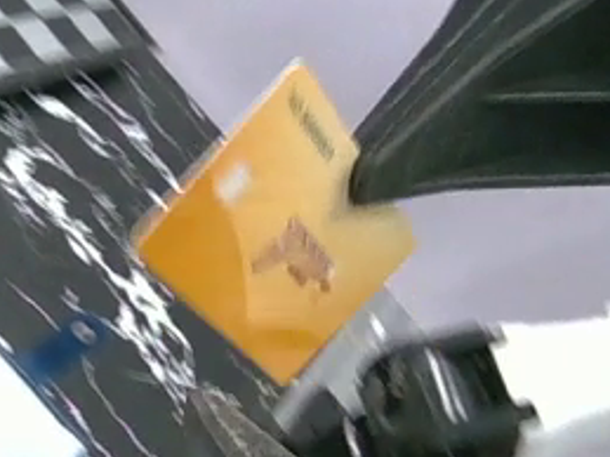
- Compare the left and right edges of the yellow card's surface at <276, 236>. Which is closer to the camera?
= Left.
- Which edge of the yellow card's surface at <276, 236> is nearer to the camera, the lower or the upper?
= Upper.
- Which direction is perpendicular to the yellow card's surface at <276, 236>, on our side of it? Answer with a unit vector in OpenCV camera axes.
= [0.61, 0.47, -0.63]
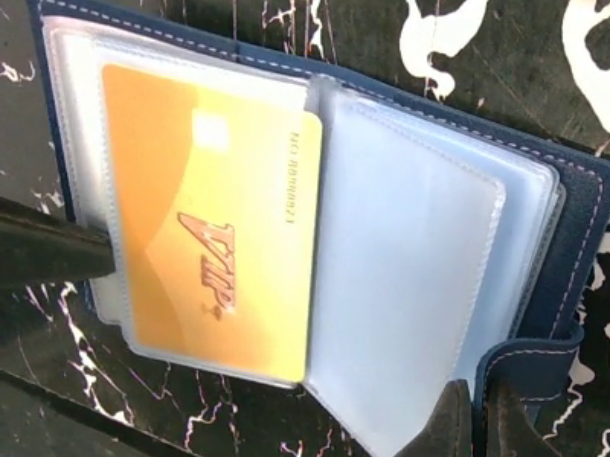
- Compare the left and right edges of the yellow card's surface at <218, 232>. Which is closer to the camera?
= Right.
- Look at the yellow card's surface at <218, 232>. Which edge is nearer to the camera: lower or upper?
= Upper.
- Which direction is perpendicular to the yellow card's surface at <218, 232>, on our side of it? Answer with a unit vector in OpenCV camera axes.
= [-0.35, 0.41, -0.84]
